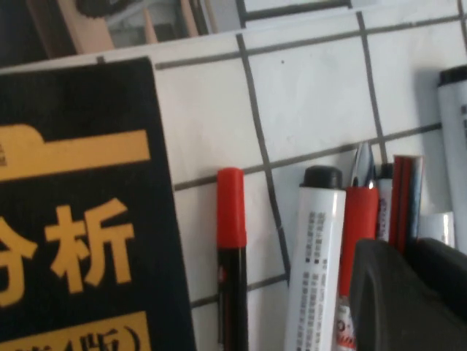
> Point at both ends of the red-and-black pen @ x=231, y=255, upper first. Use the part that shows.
x=228, y=168 and x=234, y=350
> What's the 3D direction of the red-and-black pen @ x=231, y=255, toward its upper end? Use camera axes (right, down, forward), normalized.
(-0.03, -1.00, 0.05)
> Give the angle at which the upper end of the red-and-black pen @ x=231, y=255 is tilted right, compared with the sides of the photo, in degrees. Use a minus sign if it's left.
-2
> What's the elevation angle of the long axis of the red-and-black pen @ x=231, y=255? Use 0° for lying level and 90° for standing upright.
2 deg
